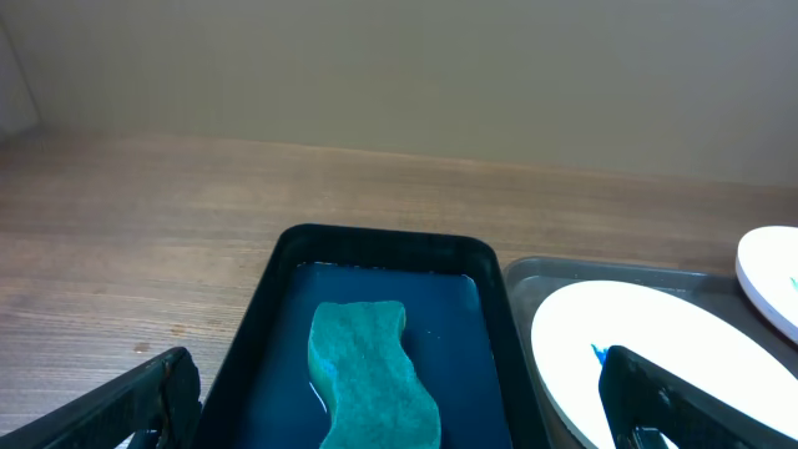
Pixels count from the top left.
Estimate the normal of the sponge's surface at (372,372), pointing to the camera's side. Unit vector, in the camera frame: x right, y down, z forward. (0.07, -0.82, -0.56)
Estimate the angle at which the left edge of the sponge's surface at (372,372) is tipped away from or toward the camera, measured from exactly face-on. 2 degrees toward.
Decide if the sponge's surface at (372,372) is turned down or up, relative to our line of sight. Up.
